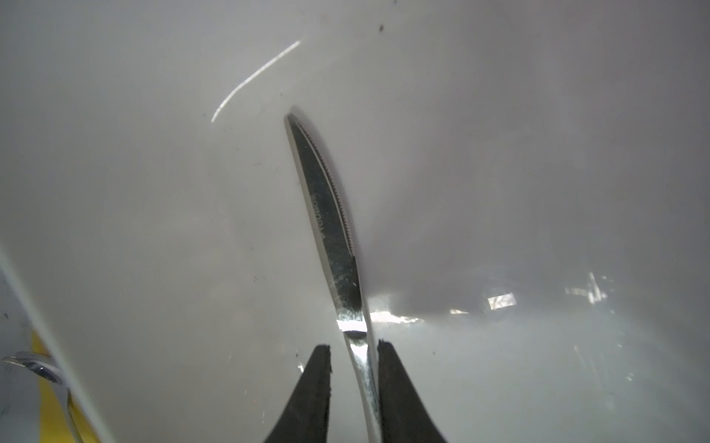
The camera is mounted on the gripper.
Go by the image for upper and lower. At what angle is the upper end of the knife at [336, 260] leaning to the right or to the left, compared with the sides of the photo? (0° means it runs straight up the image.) Left by 15 degrees.
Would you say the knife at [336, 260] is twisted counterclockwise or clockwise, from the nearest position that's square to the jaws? CCW.
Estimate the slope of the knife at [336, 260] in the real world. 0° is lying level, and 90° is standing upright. 3 degrees.
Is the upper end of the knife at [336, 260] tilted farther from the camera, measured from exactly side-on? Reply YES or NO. NO
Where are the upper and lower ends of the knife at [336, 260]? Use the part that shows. [297, 111] and [383, 439]
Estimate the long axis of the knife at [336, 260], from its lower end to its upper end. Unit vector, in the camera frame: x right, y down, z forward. x=-0.25, y=-0.95, z=-0.17
